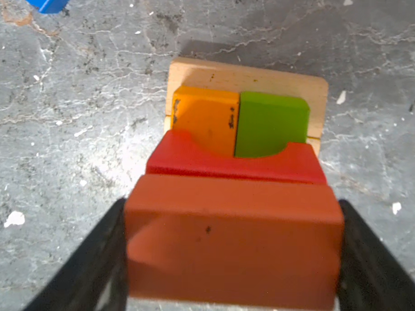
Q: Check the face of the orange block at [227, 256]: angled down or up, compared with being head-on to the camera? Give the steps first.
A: Normal (right, down, forward): [-0.12, 0.44, -0.89]
Result: Down
